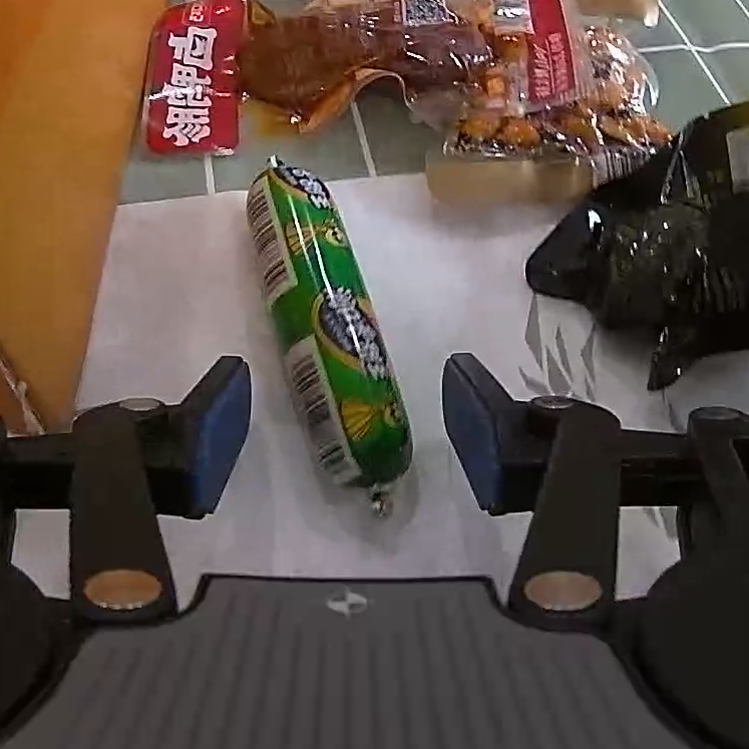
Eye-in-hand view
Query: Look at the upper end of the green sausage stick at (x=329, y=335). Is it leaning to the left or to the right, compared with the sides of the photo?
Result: Left
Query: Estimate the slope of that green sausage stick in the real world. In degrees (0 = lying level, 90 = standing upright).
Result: 2 degrees
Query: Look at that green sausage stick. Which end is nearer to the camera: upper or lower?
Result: Lower
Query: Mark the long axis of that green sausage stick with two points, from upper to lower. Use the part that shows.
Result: (x=273, y=159) and (x=387, y=509)
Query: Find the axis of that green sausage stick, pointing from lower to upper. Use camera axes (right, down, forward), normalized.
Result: [-0.31, -0.90, 0.32]
